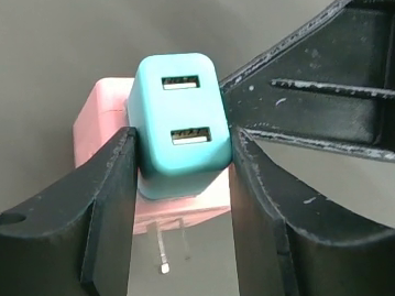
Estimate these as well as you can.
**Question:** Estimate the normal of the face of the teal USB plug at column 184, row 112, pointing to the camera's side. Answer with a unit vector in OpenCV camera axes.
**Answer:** x=0.24, y=-0.26, z=-0.94

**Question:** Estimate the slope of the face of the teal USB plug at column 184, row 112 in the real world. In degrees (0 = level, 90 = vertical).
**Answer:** 12°

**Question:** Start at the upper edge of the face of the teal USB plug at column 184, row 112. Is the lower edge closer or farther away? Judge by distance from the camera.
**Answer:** Closer

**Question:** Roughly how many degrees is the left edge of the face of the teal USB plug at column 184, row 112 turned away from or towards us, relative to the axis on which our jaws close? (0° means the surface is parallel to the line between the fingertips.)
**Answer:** Towards by 13°

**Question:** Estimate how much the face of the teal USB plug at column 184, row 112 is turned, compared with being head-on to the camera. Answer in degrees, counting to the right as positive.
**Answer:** 13

